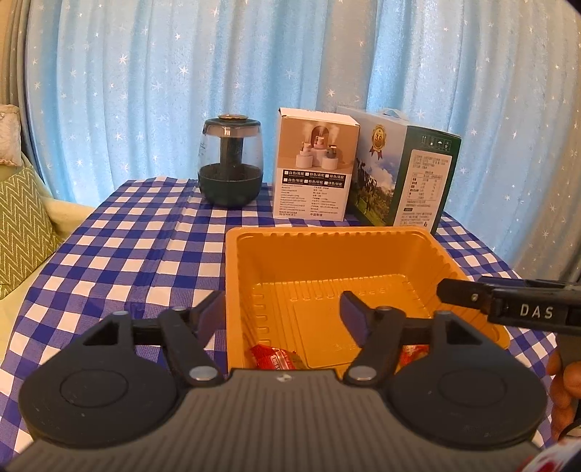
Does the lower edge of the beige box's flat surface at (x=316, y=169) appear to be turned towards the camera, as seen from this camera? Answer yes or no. No
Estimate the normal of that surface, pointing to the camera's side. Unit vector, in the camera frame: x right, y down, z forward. (0.06, 0.50, -0.86)
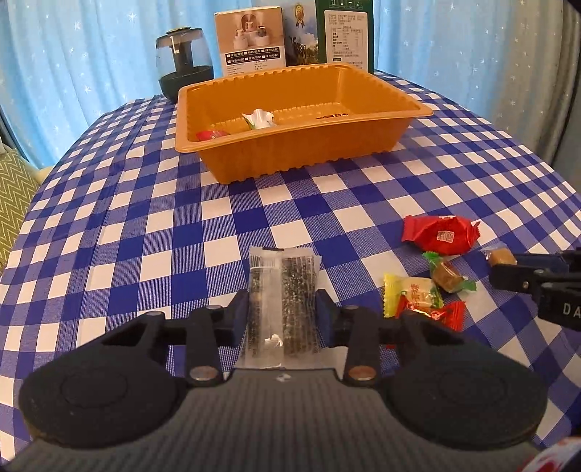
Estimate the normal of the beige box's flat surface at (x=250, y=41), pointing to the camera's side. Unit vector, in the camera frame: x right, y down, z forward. (0.20, 0.67, -0.71)
